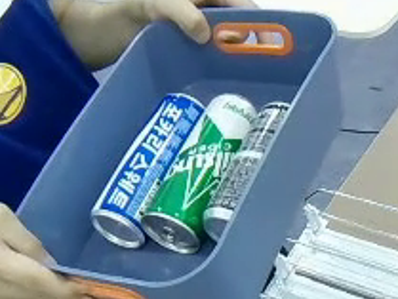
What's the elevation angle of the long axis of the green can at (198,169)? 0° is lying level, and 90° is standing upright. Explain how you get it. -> Ends: lower (161,245); upper (238,95)
Axis, upper to lower (right, down, forward): [-0.41, 0.80, -0.44]
Up: [-0.34, -0.70, -0.63]
Result: 8 degrees
